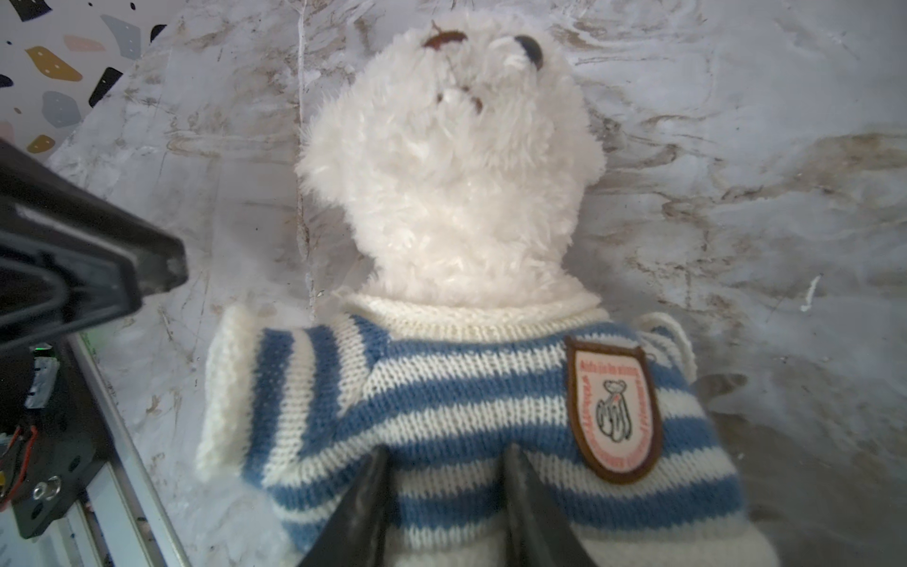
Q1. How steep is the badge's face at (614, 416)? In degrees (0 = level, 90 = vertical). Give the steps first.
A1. Normal (right, down, forward): [0.07, -0.36, -0.93]
Up: [-0.23, -0.29, -0.93]
Result: 18 degrees.

